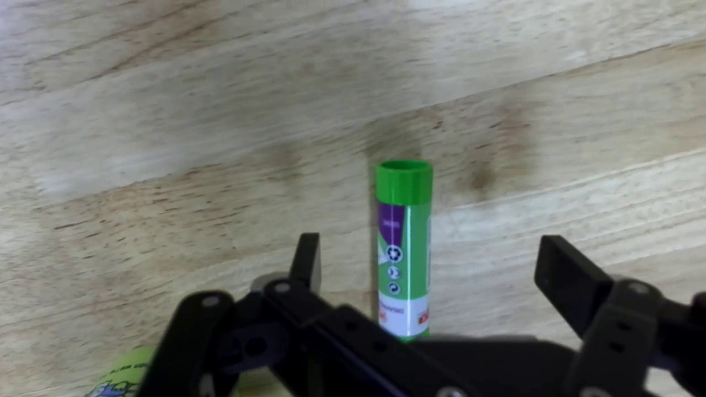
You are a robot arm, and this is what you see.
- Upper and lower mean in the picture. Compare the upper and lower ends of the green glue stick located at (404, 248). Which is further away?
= lower
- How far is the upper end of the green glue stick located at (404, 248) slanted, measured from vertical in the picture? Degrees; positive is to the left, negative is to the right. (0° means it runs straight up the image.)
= -2
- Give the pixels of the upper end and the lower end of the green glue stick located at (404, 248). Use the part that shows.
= (407, 160) and (401, 340)
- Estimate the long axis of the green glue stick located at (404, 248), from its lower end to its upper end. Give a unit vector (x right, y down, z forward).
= (0.00, -0.96, -0.27)
